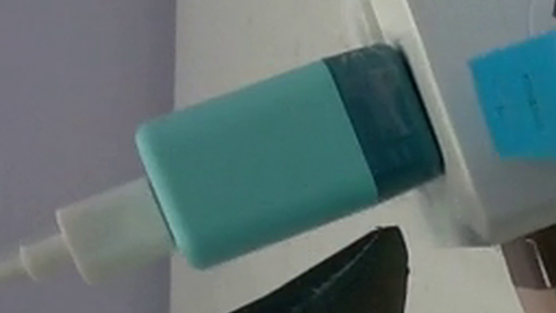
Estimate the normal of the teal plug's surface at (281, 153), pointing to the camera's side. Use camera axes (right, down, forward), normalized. [-0.17, -0.11, -0.98]
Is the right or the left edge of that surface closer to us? right
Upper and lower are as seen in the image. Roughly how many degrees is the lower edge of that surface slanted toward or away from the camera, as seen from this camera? toward by 7°
